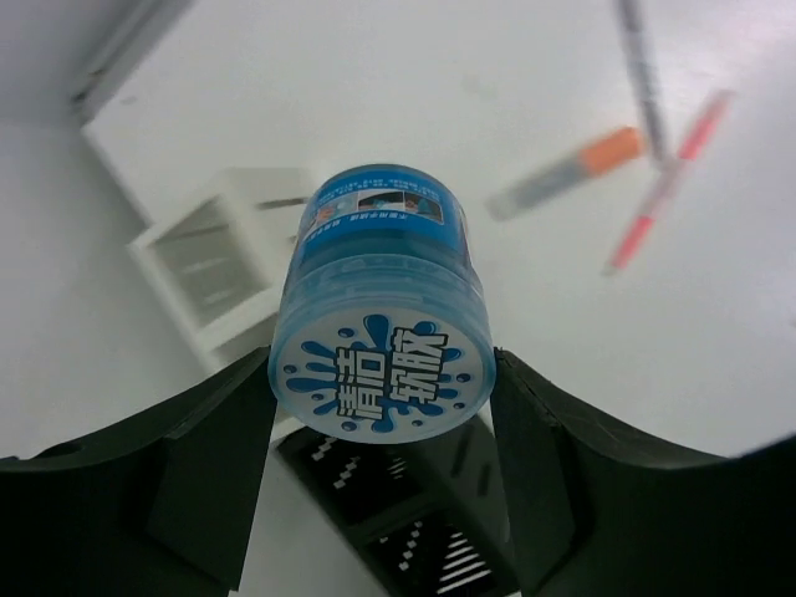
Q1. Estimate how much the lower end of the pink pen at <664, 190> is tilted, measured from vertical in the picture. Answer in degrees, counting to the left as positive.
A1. 32

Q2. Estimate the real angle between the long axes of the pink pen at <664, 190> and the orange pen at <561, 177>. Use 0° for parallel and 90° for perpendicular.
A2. 37°

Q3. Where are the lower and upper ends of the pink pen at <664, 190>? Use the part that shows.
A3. <610, 275> and <727, 90>

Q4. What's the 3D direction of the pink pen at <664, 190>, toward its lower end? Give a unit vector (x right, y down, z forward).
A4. x=-0.40, y=0.85, z=0.36

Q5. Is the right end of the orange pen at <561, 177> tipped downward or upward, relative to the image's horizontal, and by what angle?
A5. Up by 26°

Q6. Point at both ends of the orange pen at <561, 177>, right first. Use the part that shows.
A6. <641, 137> and <490, 212>

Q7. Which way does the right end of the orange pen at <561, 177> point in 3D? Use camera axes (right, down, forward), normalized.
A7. x=0.83, y=-0.38, z=-0.41

